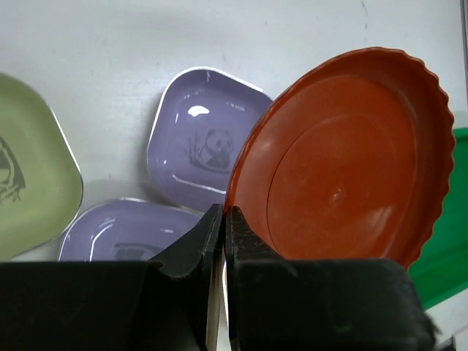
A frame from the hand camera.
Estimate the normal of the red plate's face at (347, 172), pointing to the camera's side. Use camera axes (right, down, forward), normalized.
[0.34, 0.26, -0.91]

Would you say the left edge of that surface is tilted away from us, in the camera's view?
Nope.

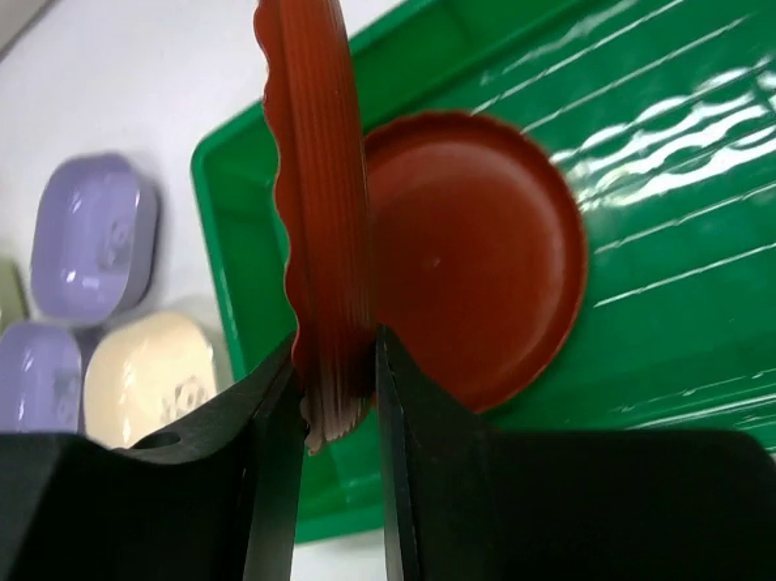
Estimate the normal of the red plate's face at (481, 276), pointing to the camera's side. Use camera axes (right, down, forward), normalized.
[-0.47, -0.09, -0.88]

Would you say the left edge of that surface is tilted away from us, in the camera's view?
Yep.

